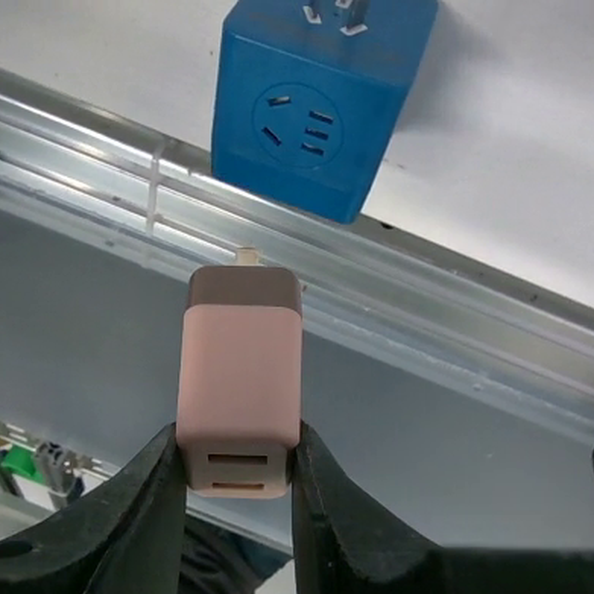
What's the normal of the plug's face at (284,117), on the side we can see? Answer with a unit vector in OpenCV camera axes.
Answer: [-0.27, 0.73, -0.63]
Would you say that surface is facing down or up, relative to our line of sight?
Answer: Down
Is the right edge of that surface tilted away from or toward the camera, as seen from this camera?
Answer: Toward the camera
